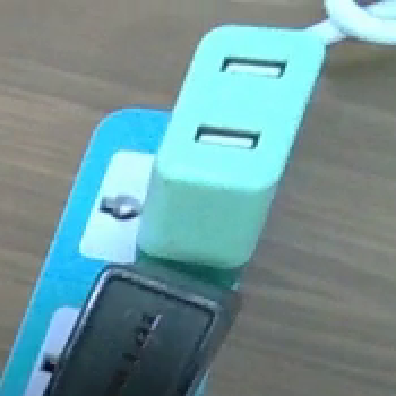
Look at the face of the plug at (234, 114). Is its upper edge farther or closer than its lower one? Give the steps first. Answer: Normal (right, down, forward): [0.08, -0.54, -0.84]
Result: Farther.
